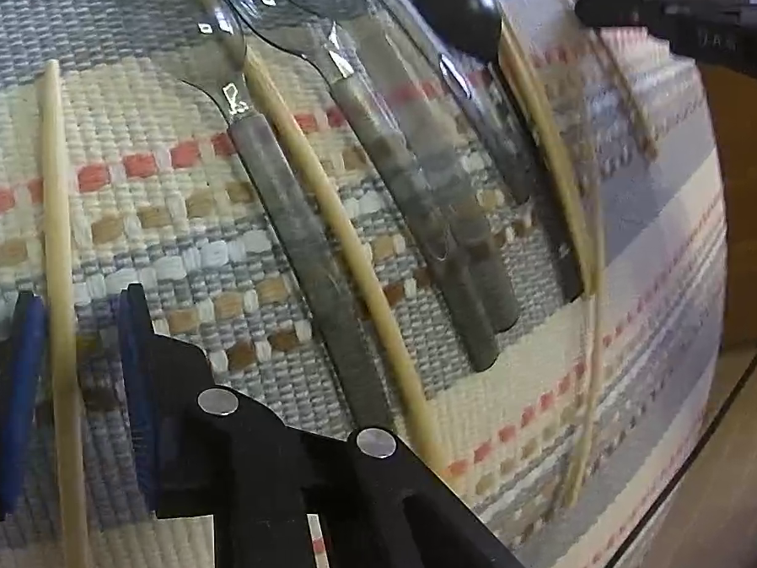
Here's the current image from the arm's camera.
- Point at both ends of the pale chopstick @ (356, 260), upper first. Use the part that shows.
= (243, 53) and (440, 477)
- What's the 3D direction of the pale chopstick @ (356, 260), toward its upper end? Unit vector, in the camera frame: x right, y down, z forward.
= x=-0.43, y=-0.87, z=-0.24
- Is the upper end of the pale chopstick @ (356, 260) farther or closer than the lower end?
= Closer
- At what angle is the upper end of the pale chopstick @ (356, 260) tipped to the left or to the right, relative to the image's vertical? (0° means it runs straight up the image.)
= To the left by 25 degrees
